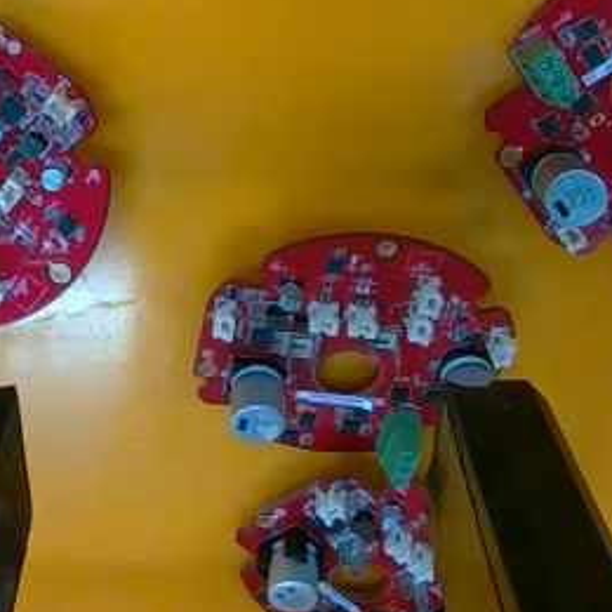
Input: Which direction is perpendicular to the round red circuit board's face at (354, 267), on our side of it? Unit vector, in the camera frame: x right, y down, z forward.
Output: (0.07, 0.73, -0.68)
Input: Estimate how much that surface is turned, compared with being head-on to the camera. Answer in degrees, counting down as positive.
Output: 45
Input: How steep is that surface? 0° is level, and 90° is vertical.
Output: 9°.
